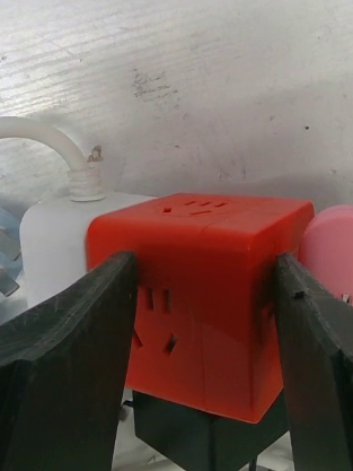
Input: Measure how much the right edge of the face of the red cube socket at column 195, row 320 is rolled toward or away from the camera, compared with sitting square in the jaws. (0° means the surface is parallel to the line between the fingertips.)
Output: toward by 28°
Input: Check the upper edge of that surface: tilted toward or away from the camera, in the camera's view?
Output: toward
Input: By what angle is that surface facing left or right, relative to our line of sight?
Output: left by 34°
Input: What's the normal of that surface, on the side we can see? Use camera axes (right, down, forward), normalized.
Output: [-0.56, 0.22, -0.80]
